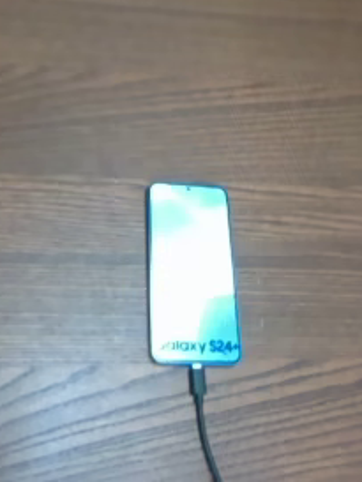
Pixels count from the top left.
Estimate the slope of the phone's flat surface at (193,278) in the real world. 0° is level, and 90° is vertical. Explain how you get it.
Normal (right, down, forward): x=0.27, y=-0.33, z=-0.90
Up: x=0.28, y=-0.33, z=-0.90
Result: 1 deg
